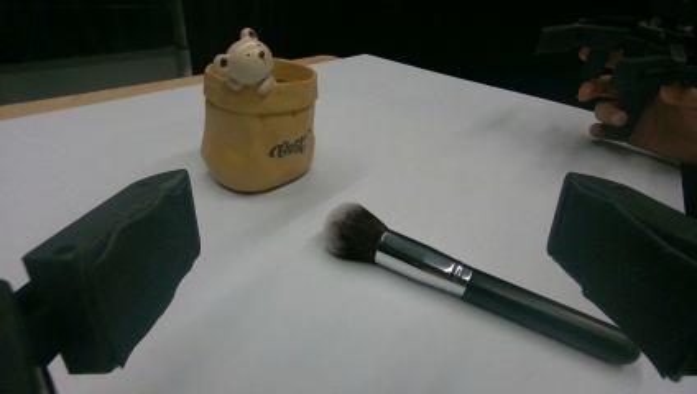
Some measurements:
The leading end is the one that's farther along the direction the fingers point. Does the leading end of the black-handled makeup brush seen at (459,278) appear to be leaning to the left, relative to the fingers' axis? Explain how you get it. Ends: left (325,220); right (639,356)
Axis, right to left (right, down, forward): (-0.89, -0.36, 0.29)
Fingers: (0.00, -0.30, 0.95)
Result: yep
